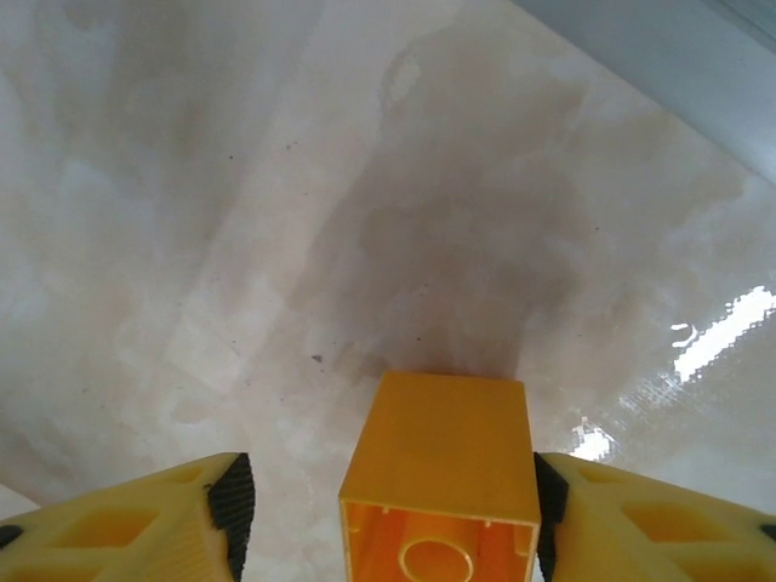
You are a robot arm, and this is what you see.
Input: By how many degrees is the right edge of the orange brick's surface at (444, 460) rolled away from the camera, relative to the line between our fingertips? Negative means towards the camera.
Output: -1
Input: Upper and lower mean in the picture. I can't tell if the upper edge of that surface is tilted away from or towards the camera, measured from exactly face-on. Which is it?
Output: away from the camera
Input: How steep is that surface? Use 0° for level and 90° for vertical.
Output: 89°
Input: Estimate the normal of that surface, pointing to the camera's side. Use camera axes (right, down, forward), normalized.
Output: (-0.02, -0.92, -0.39)
